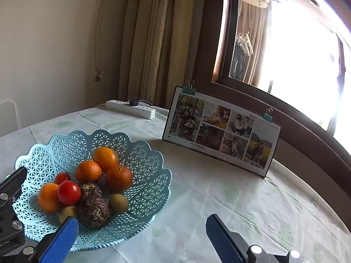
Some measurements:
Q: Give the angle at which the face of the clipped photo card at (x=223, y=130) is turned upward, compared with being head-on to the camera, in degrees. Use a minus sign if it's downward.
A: 0
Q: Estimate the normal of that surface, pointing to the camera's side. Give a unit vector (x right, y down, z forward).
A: x=-0.14, y=0.01, z=-0.99
